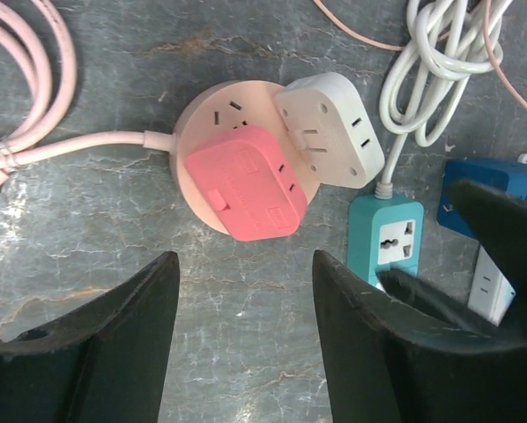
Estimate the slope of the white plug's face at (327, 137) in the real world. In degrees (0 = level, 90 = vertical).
76 degrees.
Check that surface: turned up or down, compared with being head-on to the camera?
Down.
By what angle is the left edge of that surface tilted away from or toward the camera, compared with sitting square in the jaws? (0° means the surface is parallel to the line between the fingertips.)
47 degrees away.
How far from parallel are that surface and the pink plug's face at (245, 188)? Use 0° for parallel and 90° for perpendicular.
30 degrees.
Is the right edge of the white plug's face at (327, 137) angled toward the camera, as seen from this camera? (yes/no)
Yes.
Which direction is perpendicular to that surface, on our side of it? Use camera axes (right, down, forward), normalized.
(-0.71, 0.60, -0.37)
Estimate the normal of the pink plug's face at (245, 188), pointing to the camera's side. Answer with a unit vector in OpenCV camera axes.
(-0.33, 0.62, -0.71)
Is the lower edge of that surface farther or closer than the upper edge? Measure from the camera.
Farther.
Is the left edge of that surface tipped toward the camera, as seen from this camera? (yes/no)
No.
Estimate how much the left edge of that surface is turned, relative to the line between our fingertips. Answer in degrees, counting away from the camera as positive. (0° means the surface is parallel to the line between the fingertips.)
21
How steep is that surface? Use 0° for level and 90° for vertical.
46 degrees.
